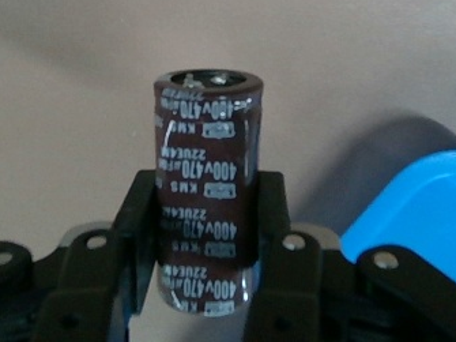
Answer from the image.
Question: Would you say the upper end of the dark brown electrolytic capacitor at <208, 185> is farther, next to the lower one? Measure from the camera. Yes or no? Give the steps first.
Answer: Ends: upper <208, 69>; lower <208, 315>
Axis, lower to upper (right, down, forward): x=0.00, y=-0.92, z=-0.39
Result: no

